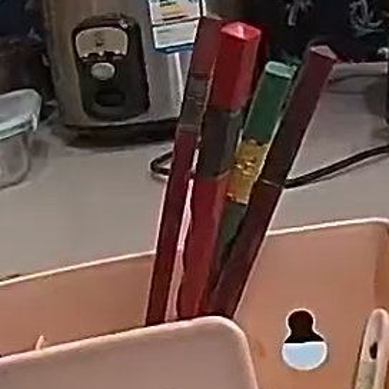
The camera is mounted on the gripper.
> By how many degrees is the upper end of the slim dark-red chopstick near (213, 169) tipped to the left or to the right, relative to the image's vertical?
11 degrees right.
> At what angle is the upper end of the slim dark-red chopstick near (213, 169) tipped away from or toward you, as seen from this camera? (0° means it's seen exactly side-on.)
39 degrees toward.
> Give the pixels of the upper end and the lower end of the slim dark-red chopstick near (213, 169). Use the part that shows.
(243, 23) and (187, 317)
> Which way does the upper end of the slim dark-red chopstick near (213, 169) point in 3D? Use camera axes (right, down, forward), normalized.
[0.11, -0.77, -0.63]
